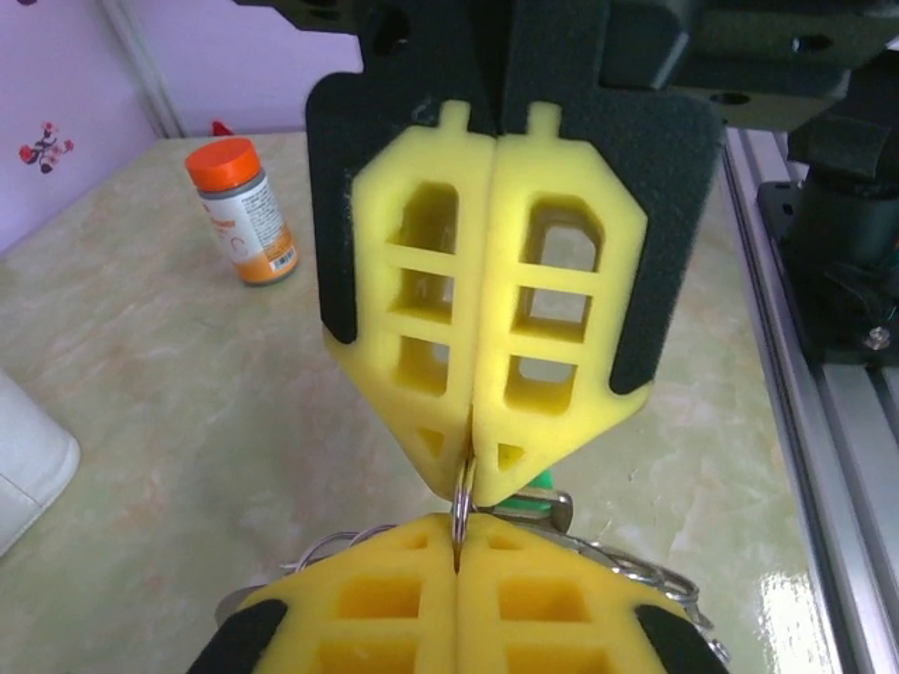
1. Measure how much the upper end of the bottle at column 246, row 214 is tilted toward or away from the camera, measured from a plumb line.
2° away from the camera
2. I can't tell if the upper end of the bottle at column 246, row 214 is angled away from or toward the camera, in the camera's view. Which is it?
toward the camera
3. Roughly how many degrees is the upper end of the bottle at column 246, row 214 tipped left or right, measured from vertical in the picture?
24° left
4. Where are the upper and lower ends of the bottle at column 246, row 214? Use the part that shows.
column 215, row 142 and column 275, row 281
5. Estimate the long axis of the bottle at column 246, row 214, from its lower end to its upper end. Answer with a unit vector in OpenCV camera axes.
[-0.15, -0.74, -0.66]
